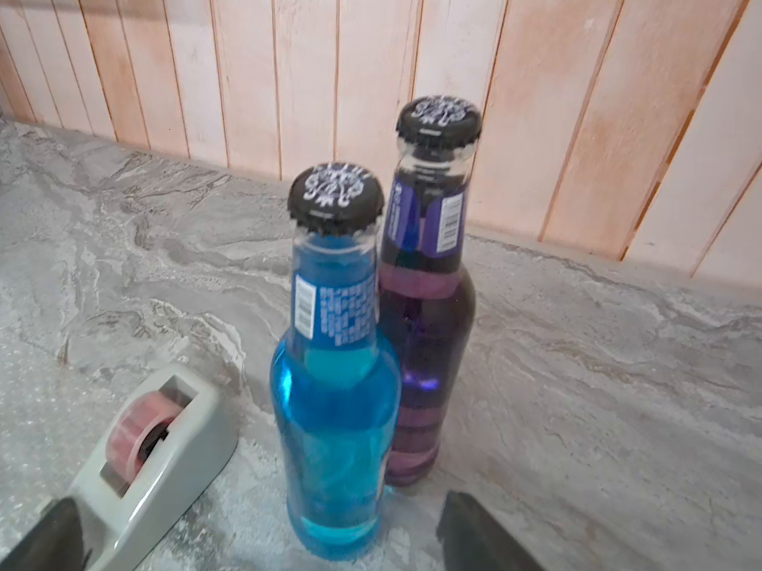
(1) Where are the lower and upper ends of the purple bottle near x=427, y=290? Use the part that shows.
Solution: x=421, y=491 and x=433, y=96
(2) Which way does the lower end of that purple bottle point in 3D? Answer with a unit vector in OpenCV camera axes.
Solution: (0.03, 0.77, 0.63)
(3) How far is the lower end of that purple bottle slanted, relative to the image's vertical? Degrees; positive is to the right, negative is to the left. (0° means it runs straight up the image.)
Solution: -2
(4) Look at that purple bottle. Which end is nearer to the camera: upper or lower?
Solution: The upper end.
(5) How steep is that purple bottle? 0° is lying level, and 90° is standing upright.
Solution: 84 degrees.
